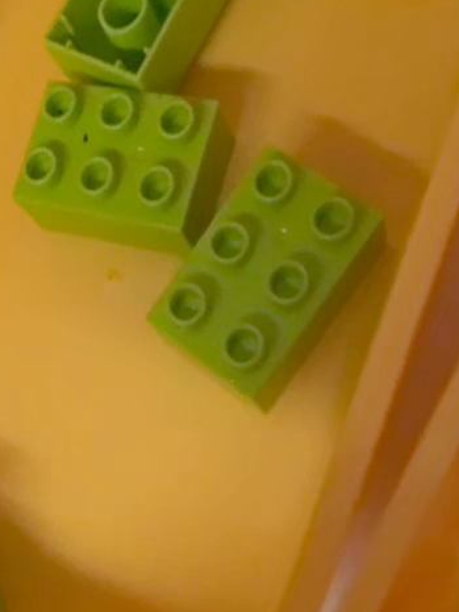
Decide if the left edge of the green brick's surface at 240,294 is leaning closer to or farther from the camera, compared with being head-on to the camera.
farther from the camera
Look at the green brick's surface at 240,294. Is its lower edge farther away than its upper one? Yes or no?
no
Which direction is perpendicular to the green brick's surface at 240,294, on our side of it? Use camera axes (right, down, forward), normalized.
(-0.25, -0.29, -0.93)
